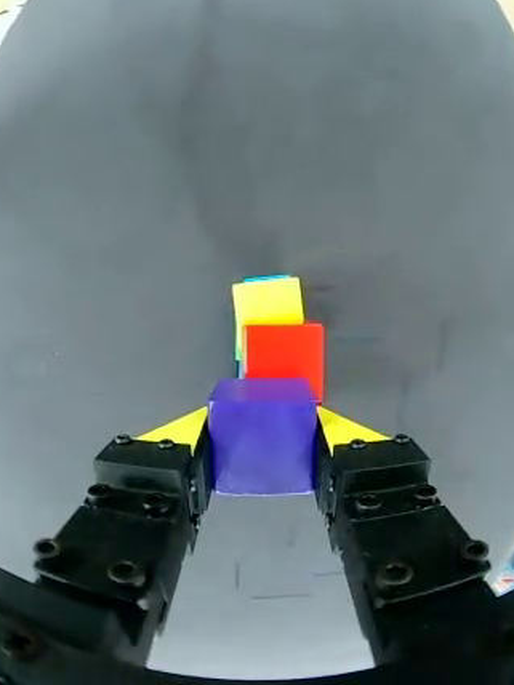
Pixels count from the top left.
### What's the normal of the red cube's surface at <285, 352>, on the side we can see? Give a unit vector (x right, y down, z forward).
x=0.01, y=0.09, z=-1.00

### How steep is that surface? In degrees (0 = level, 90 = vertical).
1 degree

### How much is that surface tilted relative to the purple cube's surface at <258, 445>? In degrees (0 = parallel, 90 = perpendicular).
3 degrees

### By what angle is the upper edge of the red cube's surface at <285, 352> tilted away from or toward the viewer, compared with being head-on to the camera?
toward the viewer by 7 degrees

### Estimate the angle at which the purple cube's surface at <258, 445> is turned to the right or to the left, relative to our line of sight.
to the left by 2 degrees

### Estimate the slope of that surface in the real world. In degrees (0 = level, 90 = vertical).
3 degrees

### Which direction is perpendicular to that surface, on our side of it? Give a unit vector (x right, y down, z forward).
x=-0.04, y=0.07, z=-1.00

